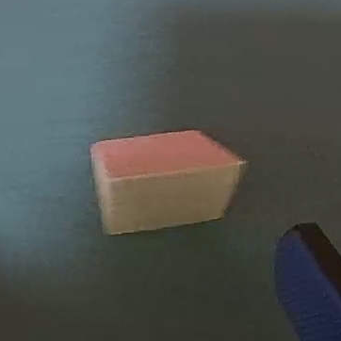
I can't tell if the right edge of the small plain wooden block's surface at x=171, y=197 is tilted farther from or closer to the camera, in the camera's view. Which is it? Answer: Farther from the camera.
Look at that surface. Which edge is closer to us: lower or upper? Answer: The upper edge.
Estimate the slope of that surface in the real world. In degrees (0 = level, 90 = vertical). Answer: 80 degrees.
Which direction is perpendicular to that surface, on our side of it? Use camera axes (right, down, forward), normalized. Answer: (0.20, 0.75, -0.64)
